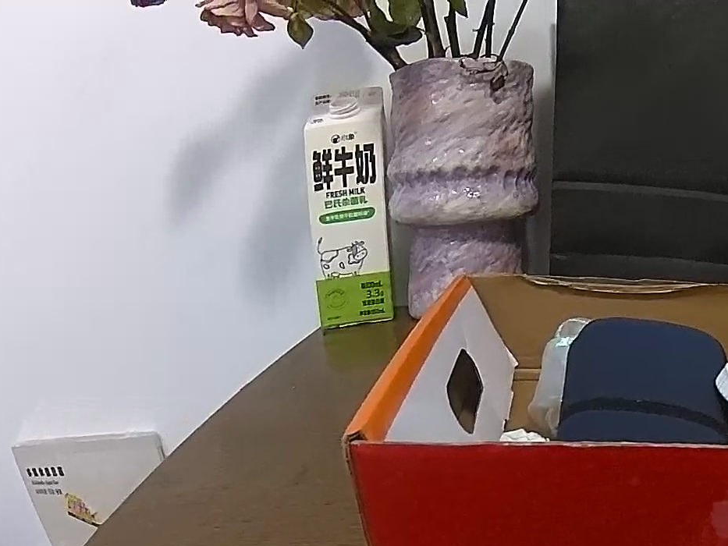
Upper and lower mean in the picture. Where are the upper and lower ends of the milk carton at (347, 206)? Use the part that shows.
(344, 89) and (357, 323)
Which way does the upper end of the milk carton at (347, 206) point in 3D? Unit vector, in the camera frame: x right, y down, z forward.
(-0.11, -0.99, -0.13)
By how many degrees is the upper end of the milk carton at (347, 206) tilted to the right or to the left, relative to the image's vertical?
3° left.
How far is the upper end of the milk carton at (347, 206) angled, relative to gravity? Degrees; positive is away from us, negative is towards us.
1
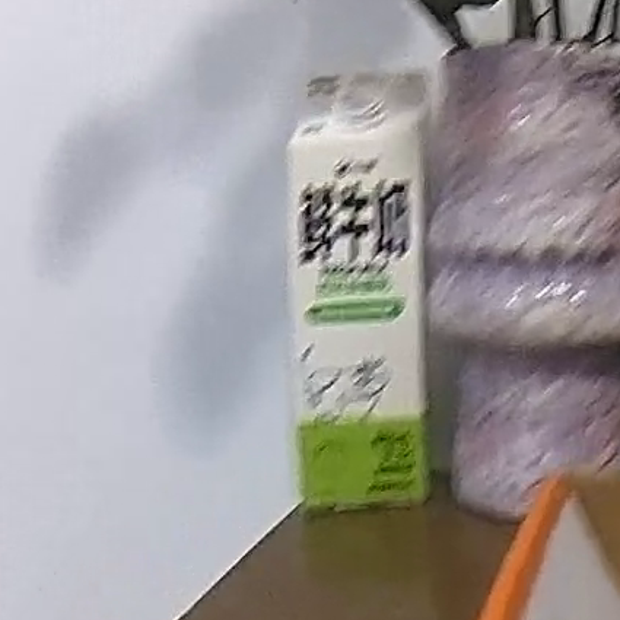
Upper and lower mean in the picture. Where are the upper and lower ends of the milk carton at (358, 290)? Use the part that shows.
(363, 75) and (367, 507)
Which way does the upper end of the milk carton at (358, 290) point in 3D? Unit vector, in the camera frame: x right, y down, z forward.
(-0.06, -0.99, -0.12)
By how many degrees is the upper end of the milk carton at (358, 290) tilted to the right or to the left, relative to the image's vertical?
1° left.
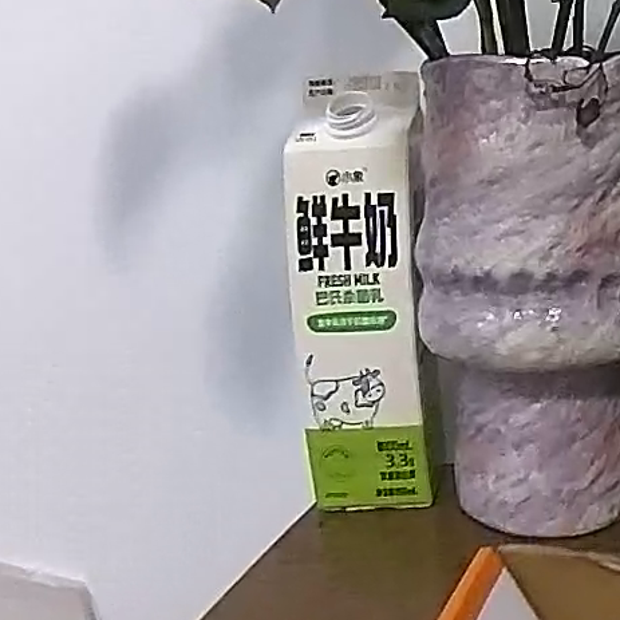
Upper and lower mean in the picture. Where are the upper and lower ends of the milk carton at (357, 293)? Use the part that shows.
(352, 75) and (381, 510)
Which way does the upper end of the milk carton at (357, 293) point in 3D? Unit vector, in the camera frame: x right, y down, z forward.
(-0.10, -0.98, -0.19)
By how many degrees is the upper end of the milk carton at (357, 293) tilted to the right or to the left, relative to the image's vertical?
4° left.
